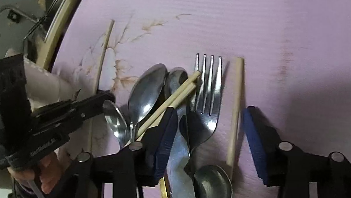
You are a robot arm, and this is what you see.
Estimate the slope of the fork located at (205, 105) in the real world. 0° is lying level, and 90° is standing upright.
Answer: 1 deg
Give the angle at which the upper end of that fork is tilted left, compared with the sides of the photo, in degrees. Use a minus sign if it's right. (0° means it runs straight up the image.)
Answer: -11
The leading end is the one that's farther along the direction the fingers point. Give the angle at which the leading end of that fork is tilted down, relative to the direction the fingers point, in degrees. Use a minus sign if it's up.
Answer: -62
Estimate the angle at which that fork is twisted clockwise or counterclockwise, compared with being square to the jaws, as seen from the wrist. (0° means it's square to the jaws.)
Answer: clockwise by 12 deg
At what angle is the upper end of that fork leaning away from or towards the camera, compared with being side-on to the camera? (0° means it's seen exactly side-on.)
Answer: 0 deg
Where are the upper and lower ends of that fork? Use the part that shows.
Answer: (214, 55) and (195, 155)
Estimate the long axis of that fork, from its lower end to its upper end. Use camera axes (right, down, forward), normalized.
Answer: [0.21, -0.98, 0.01]
